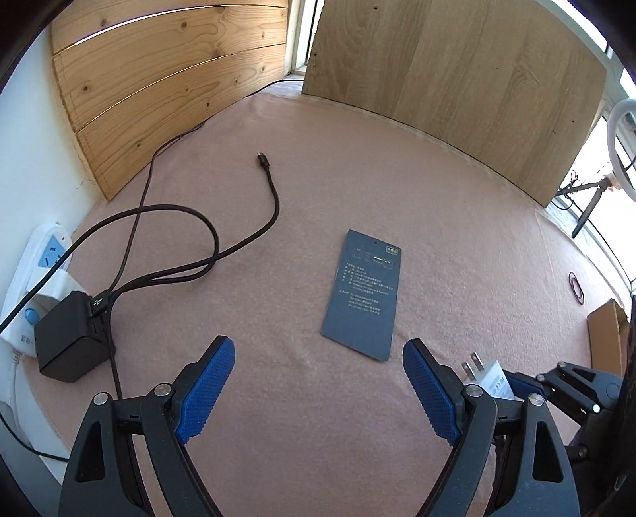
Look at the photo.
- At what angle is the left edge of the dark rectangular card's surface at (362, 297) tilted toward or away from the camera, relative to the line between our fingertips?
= Toward by 7°
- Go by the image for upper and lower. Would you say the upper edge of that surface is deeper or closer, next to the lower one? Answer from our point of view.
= Deeper
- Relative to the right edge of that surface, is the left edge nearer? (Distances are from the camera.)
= Yep
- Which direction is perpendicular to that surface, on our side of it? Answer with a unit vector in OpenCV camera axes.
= x=0.14, y=-0.54, z=-0.83
